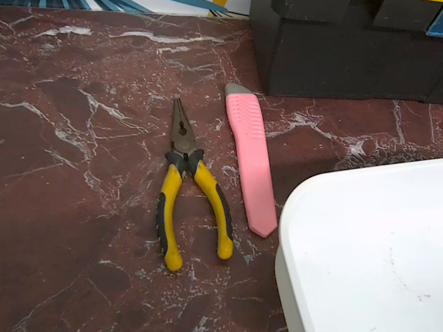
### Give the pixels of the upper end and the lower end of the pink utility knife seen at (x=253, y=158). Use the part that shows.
(x=241, y=81) and (x=265, y=236)

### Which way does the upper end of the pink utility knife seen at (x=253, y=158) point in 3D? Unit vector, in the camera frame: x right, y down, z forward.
x=-0.09, y=-0.85, z=0.52

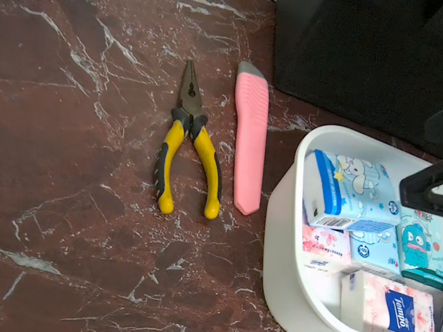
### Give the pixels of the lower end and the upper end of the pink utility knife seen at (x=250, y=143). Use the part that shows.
(x=245, y=214) and (x=255, y=60)

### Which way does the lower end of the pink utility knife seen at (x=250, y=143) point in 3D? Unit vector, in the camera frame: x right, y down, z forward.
x=-0.06, y=0.80, z=-0.60

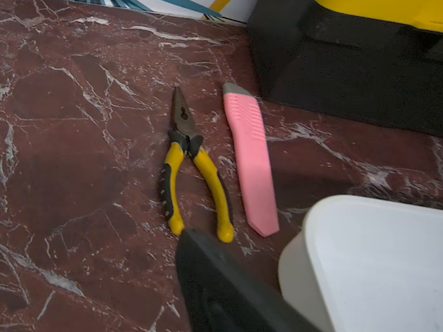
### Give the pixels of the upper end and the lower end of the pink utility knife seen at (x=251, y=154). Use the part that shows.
(x=239, y=81) and (x=265, y=236)

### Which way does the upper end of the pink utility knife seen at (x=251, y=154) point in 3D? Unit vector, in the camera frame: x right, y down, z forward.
x=-0.03, y=-0.87, z=0.49

